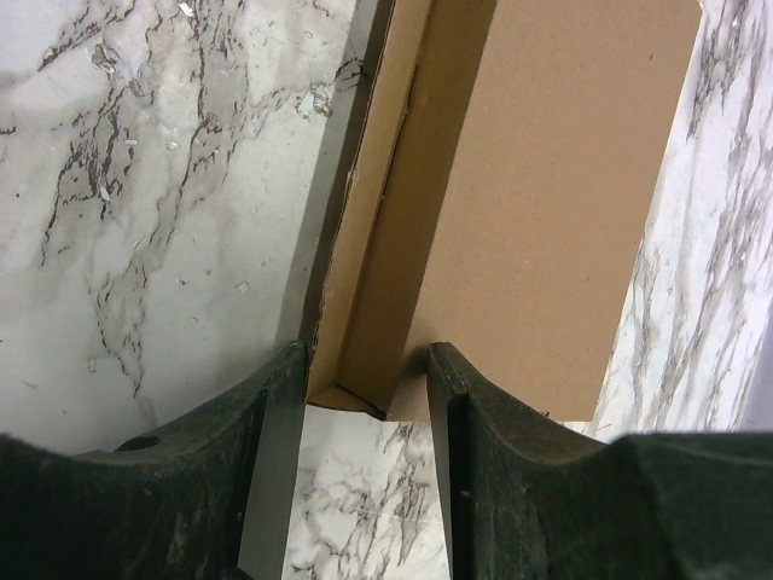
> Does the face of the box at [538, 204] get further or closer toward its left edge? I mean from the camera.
Closer
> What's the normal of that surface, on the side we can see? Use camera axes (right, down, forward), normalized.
[0.59, 0.18, -0.79]
